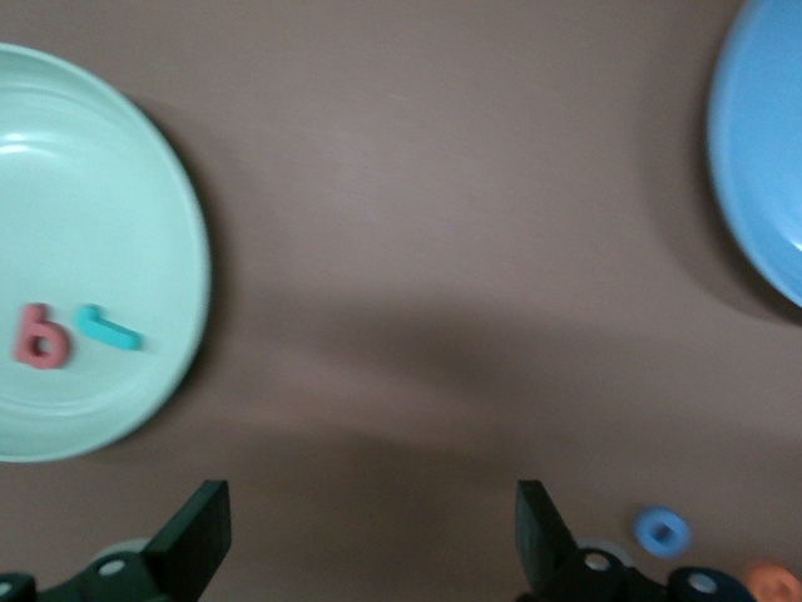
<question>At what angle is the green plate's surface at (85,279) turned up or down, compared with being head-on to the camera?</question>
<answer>6° down</answer>
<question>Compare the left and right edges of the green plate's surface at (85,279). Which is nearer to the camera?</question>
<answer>the right edge</answer>
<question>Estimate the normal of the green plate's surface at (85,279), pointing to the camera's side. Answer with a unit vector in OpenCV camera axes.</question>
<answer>[-0.07, 0.12, -0.99]</answer>
